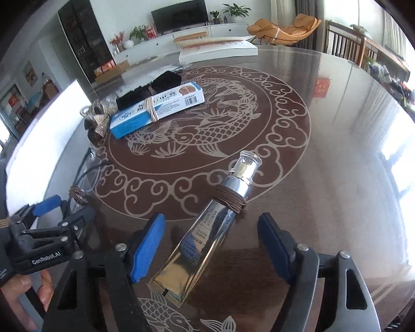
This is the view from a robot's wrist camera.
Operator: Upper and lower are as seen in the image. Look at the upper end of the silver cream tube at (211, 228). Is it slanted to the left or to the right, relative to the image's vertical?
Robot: To the right
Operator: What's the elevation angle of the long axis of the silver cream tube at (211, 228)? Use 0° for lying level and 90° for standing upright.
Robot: 7 degrees
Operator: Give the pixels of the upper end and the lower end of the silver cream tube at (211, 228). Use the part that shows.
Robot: (254, 152) and (163, 298)
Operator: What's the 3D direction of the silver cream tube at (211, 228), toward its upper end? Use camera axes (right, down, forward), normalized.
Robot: x=0.52, y=-0.80, z=0.29
